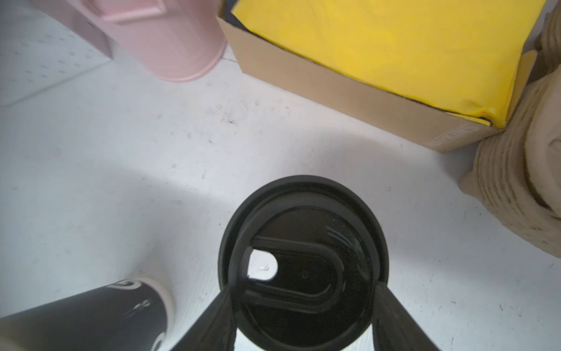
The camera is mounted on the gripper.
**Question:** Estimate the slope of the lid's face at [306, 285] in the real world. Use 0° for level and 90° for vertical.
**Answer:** 0°.

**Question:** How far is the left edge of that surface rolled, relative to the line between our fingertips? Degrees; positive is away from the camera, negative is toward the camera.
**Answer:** 2

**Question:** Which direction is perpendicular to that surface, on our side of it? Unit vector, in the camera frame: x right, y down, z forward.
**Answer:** x=-0.10, y=-0.12, z=-0.99

